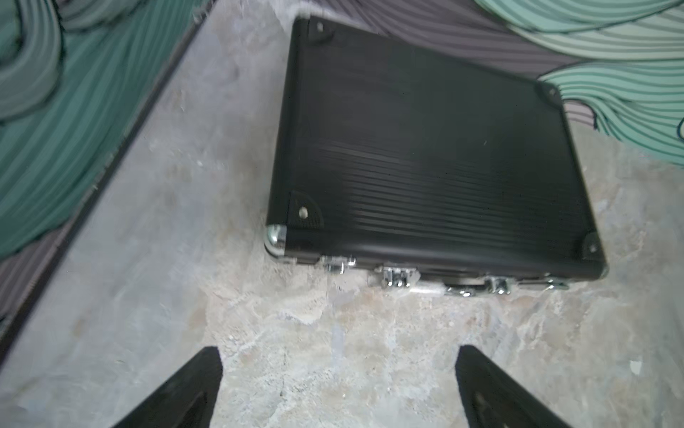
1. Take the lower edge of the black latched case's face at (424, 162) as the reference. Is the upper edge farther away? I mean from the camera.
yes
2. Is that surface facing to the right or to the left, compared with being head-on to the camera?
to the right
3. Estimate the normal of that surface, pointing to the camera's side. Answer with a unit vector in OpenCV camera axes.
[0.24, -0.31, -0.92]
